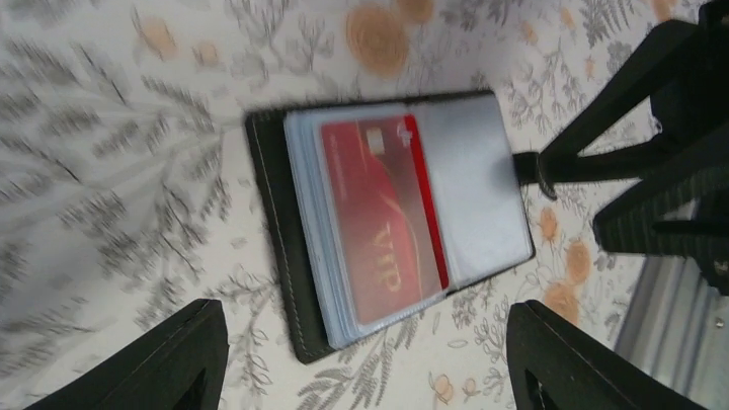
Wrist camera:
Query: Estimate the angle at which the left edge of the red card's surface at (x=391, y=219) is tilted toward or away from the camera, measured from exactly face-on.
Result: toward the camera by 38 degrees
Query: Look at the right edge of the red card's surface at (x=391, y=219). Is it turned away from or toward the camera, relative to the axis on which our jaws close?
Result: away from the camera
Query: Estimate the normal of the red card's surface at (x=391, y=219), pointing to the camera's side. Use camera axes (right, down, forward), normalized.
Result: (0.56, -0.06, -0.82)
